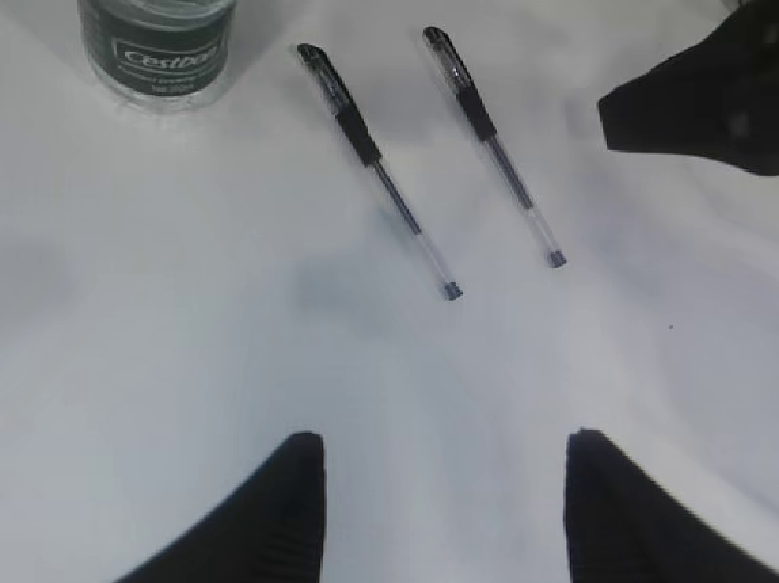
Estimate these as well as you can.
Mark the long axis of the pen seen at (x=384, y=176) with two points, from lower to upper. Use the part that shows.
(x=457, y=297) and (x=303, y=42)
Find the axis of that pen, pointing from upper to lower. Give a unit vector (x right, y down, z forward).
[0.52, 0.85, 0.04]
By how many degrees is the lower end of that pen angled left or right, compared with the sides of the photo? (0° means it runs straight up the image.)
31 degrees right.
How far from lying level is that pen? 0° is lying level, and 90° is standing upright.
2 degrees.
